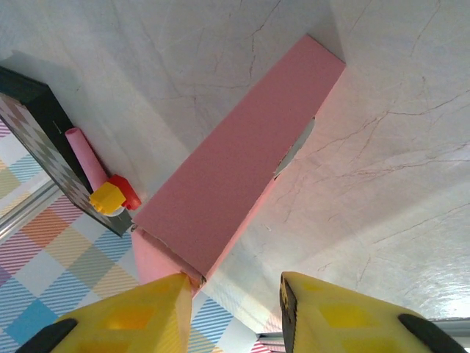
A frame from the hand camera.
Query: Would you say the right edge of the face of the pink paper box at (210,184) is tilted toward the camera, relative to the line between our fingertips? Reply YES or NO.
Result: NO
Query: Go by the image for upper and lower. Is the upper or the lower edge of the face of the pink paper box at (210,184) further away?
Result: the upper edge
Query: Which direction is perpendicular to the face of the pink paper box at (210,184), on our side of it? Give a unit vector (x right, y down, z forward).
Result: [0.16, -0.46, -0.87]
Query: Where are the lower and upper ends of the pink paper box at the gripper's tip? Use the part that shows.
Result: (146,283) and (323,47)
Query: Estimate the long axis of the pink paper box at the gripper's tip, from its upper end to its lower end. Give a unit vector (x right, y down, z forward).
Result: [-0.52, 0.71, -0.48]
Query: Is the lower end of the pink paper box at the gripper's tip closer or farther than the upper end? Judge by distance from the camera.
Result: closer
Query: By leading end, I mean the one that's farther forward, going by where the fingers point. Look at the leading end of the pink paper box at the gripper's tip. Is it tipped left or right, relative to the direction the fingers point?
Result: right
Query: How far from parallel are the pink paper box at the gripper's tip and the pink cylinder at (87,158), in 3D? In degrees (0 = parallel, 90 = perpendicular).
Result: 79°
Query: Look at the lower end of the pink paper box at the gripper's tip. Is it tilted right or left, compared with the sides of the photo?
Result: left
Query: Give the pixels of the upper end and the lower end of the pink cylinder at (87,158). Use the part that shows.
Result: (71,128) and (102,187)
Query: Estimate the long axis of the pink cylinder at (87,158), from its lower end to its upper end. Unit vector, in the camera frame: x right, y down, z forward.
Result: [-0.12, -0.78, -0.62]
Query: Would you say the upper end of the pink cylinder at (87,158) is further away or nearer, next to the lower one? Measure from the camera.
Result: nearer
